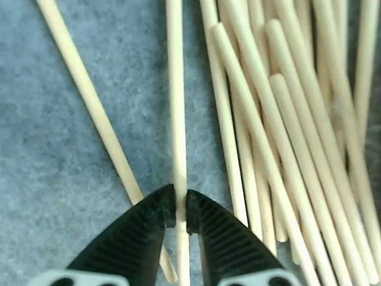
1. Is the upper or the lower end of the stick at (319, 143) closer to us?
upper
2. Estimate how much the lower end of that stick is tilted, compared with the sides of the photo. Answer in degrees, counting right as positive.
17
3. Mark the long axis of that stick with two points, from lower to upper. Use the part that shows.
(361, 284) and (280, 16)
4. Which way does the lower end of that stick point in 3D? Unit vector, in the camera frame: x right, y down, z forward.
[0.40, 0.88, 0.27]
